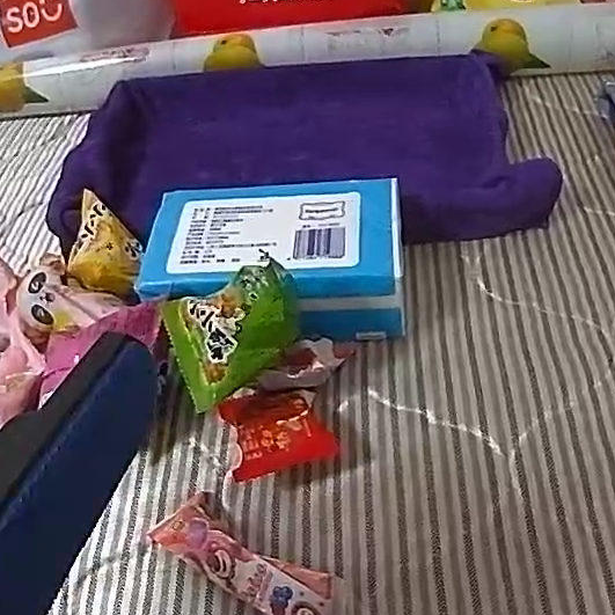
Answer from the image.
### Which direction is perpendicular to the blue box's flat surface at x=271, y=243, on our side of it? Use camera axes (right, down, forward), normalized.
(-0.15, -0.65, -0.74)

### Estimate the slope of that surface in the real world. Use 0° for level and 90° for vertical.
2 degrees

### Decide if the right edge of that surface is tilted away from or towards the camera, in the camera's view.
Towards

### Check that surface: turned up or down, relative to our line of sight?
Up

